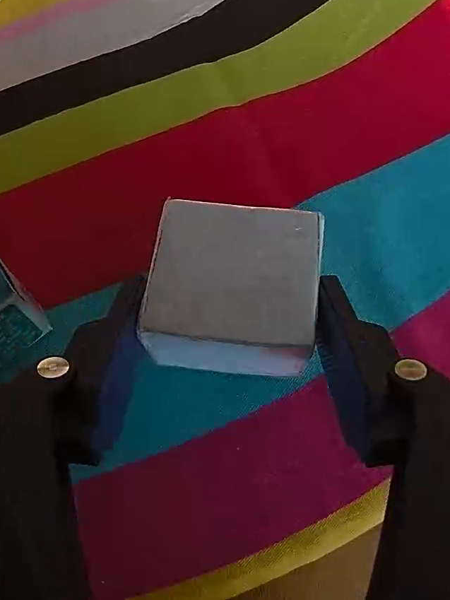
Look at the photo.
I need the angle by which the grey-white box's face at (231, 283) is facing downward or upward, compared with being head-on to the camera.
25° upward.
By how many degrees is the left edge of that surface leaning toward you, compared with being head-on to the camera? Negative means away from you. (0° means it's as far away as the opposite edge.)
0
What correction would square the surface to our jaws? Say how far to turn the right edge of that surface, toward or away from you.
Turn it 1° away from me.
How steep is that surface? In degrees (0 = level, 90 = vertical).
2°.
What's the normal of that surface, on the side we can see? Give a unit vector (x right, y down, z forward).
(-0.02, -0.39, -0.92)
